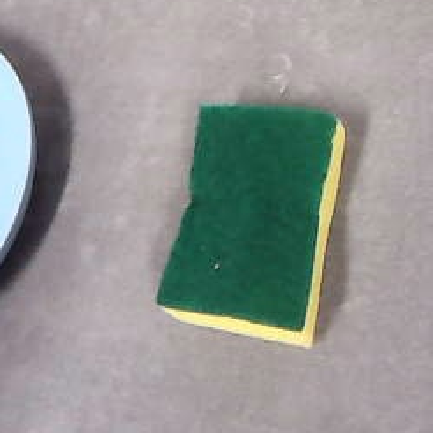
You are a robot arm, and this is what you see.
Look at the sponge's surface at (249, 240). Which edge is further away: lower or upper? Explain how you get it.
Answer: Normal (right, down, forward): x=-0.35, y=-0.29, z=-0.89
Result: Upper.
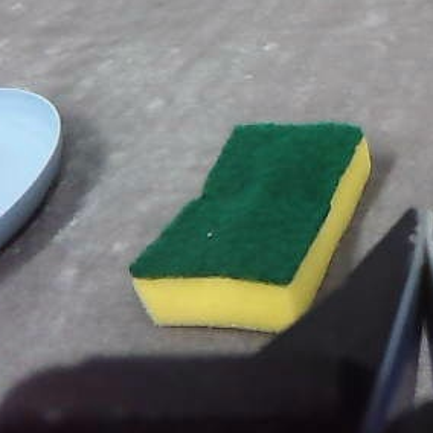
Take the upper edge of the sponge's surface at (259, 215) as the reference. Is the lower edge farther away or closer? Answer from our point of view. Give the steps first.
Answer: Normal (right, down, forward): x=-0.32, y=-0.73, z=-0.60
Result: Closer.
